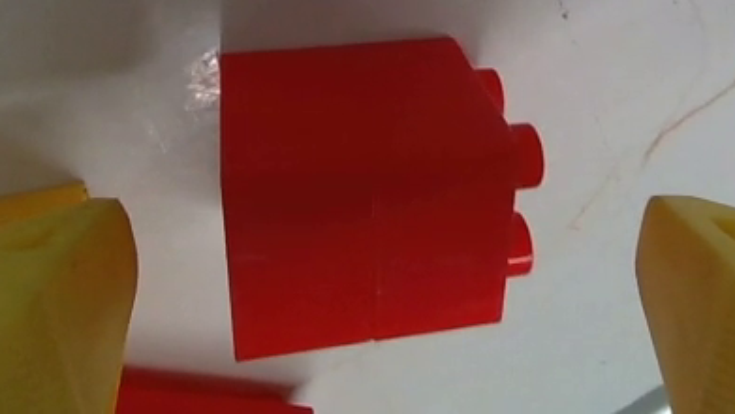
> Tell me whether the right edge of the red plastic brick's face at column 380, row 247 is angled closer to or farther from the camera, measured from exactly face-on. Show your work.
Normal (right, down, forward): (0.18, 0.63, -0.75)
Result: farther
